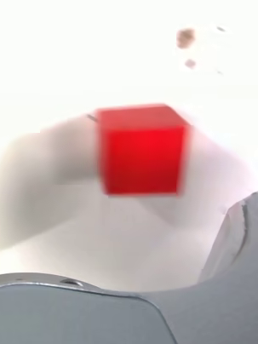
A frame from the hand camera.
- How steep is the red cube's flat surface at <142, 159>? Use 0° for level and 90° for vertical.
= 3 degrees
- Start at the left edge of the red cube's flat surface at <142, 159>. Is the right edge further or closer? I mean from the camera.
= Further
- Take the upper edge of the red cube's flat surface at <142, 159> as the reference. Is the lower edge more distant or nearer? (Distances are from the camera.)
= More distant
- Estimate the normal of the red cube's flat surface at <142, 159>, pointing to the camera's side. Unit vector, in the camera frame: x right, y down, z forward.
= [0.18, 0.40, -0.90]
